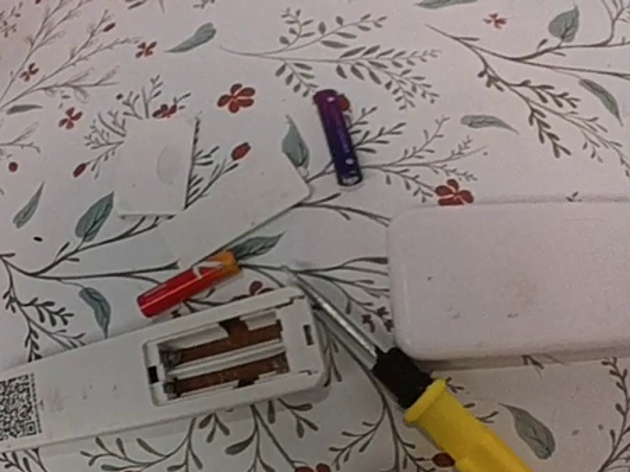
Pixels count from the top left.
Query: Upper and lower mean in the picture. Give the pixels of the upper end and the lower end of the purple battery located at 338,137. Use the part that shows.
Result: 324,89 and 352,186
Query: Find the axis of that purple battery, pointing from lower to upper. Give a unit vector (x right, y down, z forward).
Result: x=-0.20, y=-0.94, z=0.29
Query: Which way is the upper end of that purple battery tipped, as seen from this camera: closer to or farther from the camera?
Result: farther
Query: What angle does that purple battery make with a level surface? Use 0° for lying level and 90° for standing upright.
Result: 3 degrees
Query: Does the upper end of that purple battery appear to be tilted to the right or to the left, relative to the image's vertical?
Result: left
